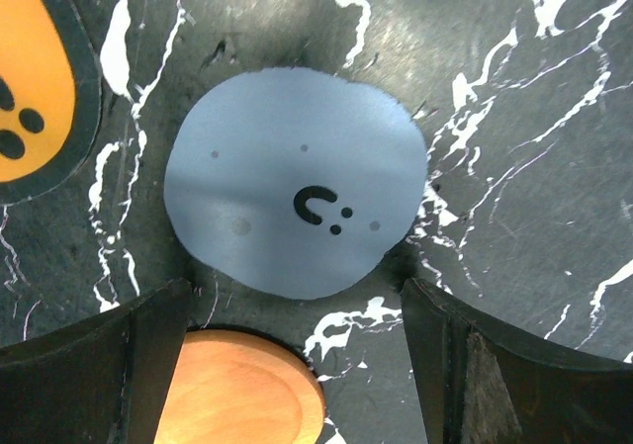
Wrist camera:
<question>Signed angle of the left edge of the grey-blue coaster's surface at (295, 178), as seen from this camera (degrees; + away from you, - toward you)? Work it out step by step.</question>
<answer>Normal (right, down, forward): (0.00, 0.40, -0.92)
Result: 3</answer>
